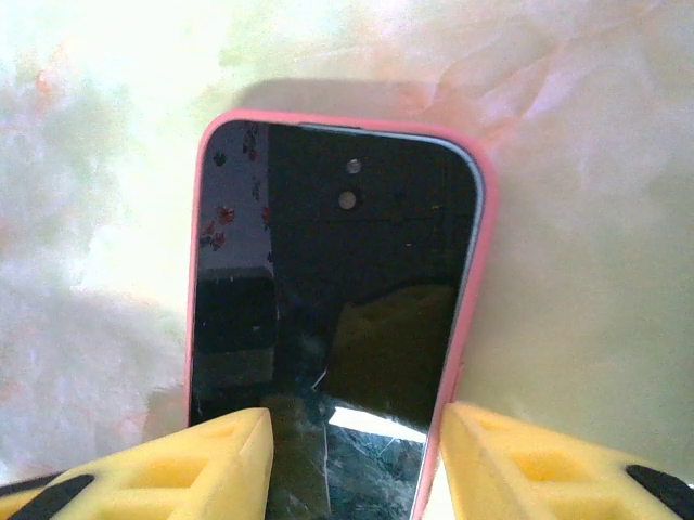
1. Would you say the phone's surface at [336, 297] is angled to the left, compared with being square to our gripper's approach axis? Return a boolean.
true
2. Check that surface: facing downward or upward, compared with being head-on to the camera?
down
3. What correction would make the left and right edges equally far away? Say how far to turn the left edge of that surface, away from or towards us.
turn it towards us by 25 degrees
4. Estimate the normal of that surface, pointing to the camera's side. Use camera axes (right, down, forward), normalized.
(-0.39, 0.16, -0.91)
